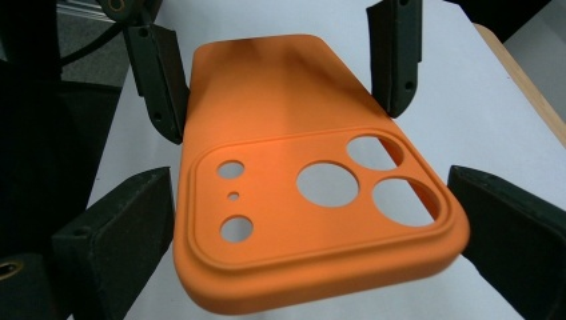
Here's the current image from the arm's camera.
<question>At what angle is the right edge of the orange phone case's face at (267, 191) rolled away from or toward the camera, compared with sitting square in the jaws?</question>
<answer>Toward the camera by 1 deg</answer>
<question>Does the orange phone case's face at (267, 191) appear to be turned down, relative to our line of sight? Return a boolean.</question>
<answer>False</answer>
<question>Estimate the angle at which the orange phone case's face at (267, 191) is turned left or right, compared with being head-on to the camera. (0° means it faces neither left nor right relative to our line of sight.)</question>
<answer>Left by 4 deg</answer>
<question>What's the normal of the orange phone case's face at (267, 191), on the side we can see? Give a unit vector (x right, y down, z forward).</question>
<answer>x=-0.01, y=-0.74, z=-0.67</answer>
